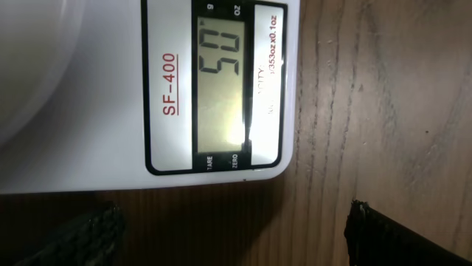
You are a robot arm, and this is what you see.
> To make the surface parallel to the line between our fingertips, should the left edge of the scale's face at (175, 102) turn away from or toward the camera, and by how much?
Turn it 16° away from the camera
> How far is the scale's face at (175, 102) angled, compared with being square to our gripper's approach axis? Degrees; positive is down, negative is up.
-19
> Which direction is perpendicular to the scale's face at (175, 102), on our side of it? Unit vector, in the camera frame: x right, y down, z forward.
(0.27, 0.13, -0.95)
